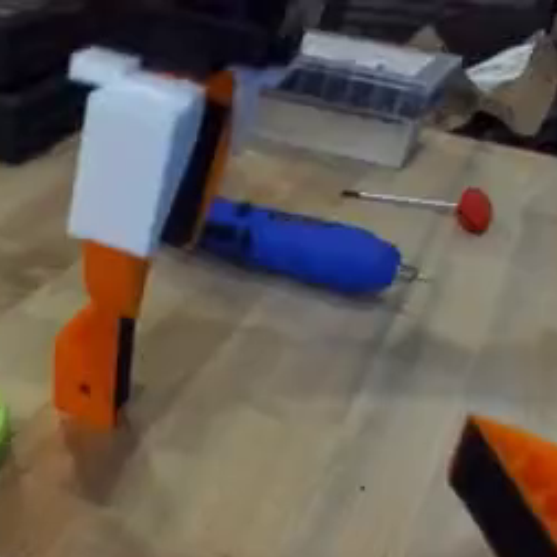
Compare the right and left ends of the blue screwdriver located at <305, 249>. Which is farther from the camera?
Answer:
the left end
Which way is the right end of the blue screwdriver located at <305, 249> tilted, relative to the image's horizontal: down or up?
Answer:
down
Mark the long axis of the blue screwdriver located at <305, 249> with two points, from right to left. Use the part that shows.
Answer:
<411, 278> and <204, 222>
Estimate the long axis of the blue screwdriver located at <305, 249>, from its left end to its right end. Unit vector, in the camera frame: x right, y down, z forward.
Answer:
x=0.94, y=0.29, z=-0.21
